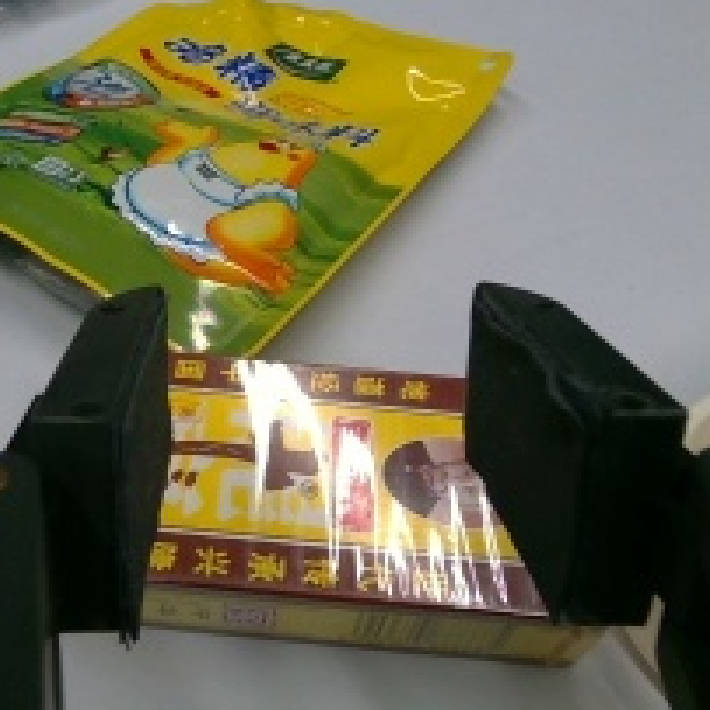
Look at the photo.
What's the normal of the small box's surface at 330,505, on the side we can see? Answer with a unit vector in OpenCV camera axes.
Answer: (0.15, -0.63, -0.76)
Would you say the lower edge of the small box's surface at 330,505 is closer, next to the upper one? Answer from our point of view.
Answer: yes
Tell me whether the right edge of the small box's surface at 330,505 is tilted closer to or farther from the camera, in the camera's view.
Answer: farther
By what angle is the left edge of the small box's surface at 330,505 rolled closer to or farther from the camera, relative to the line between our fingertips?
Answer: closer by 2°
